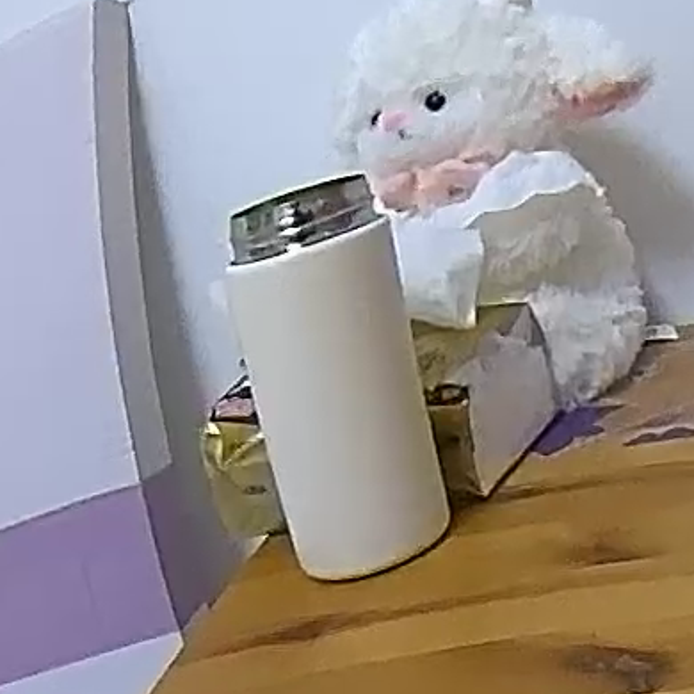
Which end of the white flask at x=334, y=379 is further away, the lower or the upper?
lower
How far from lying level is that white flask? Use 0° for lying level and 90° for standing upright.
89 degrees
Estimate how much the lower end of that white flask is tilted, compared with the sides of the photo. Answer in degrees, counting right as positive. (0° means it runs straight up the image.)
13
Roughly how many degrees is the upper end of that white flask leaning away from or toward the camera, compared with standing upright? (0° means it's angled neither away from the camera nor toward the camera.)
0 degrees
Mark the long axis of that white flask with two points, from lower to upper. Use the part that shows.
x=383, y=569 and x=294, y=190
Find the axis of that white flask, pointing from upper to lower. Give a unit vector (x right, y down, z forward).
[0.26, 0.94, 0.21]
